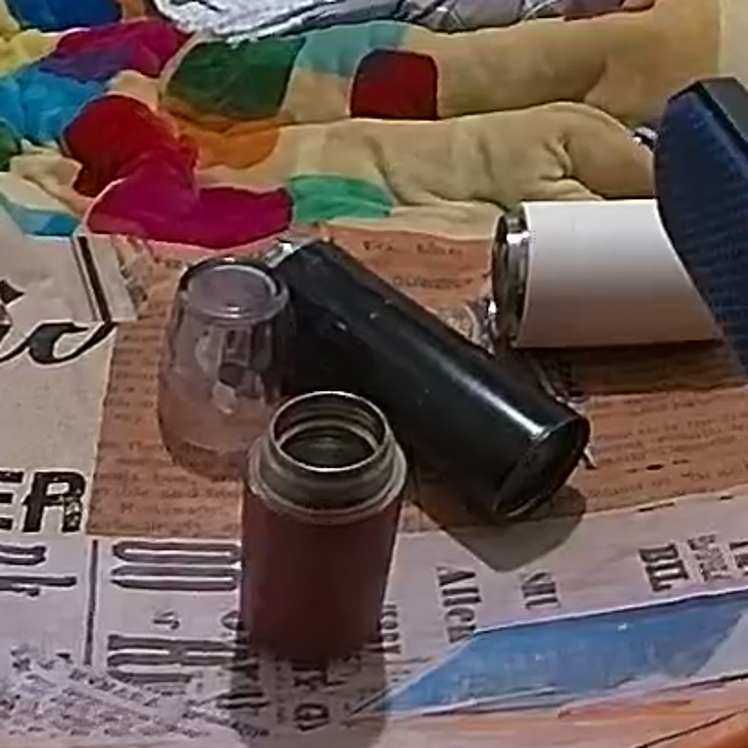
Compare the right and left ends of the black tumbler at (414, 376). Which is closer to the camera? The right end
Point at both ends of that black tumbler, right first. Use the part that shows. (555, 492) and (276, 255)
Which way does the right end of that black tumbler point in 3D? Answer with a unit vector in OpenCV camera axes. x=0.62, y=0.59, z=-0.53
